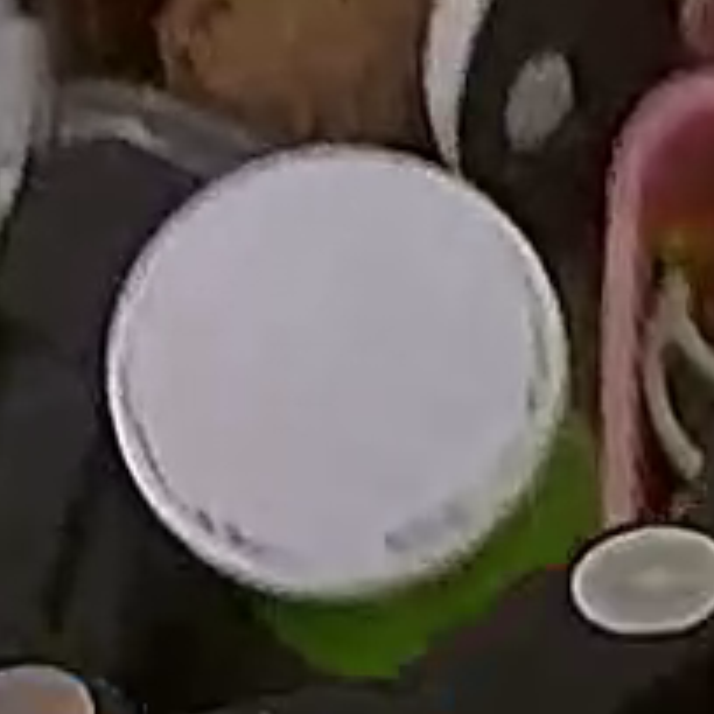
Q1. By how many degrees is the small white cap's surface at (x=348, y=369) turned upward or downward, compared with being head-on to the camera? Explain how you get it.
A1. Normal (right, down, forward): [-0.22, -0.39, -0.89]
Result: 23° upward

